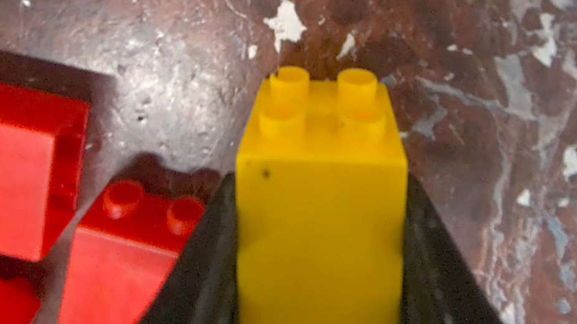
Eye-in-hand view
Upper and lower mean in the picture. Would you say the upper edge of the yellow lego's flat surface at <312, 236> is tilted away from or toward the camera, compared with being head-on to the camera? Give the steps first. Normal (right, down, forward): [-0.08, 0.53, -0.85]
Result: Toward
